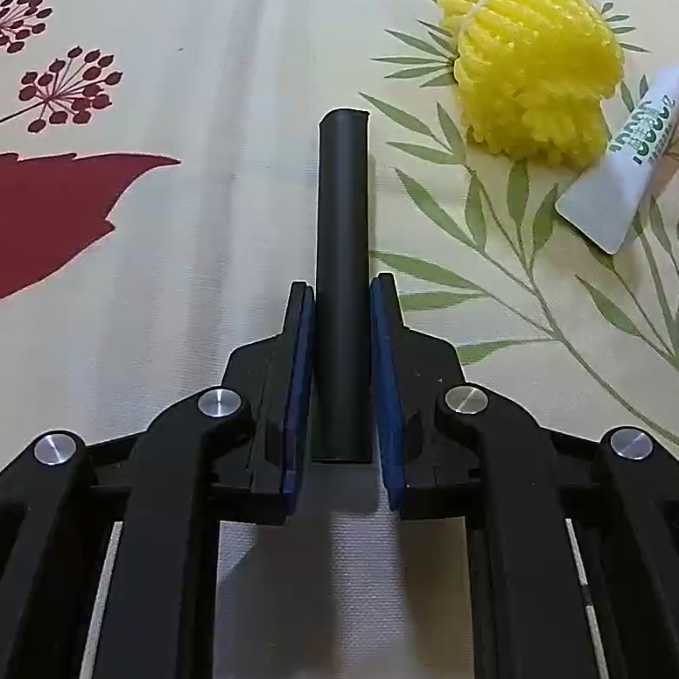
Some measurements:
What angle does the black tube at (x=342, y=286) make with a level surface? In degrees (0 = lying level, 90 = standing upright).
5°

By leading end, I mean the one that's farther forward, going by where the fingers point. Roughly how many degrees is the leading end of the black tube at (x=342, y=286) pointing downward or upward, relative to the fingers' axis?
40° upward

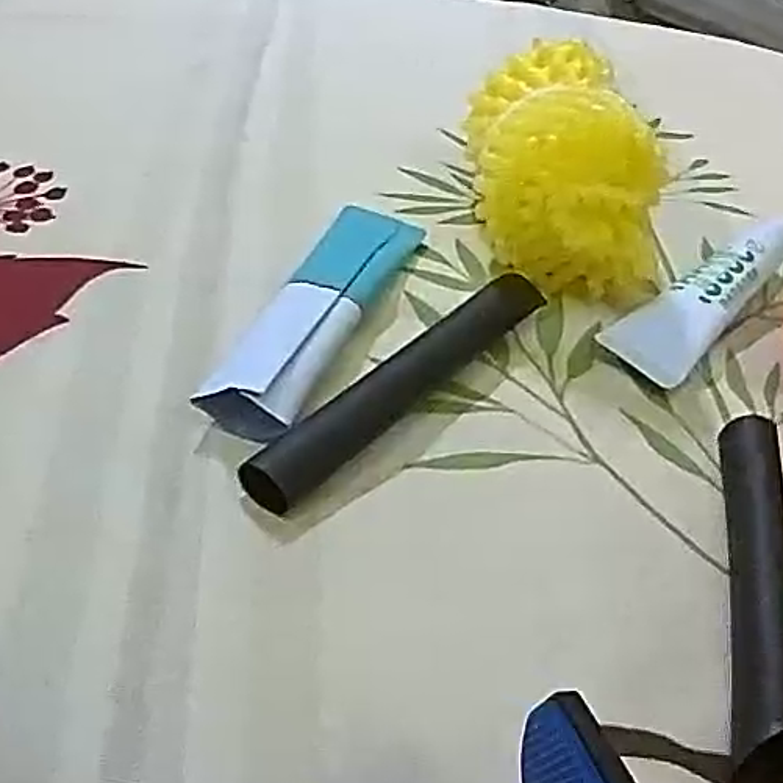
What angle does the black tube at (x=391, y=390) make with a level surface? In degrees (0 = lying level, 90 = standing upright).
1°

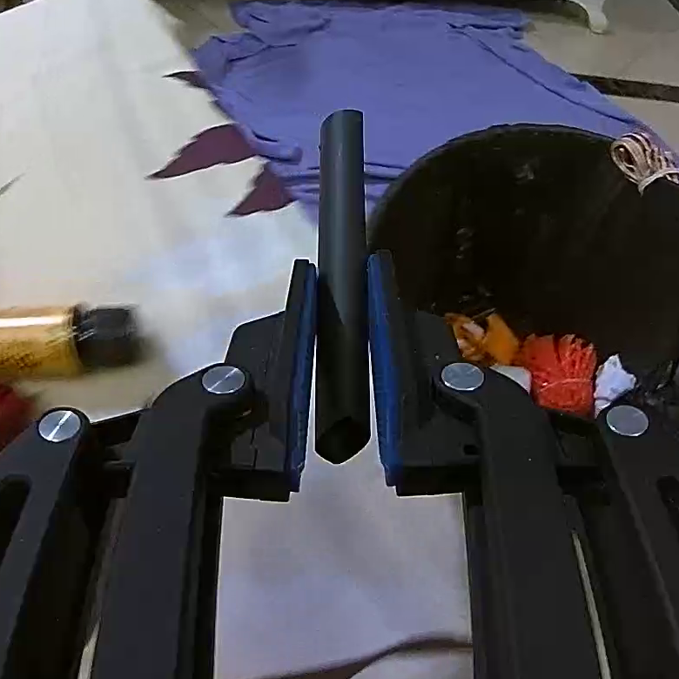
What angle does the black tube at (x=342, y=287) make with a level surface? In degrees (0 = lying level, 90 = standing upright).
7°

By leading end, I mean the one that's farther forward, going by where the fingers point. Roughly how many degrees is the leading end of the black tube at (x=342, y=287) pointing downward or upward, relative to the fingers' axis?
33° upward

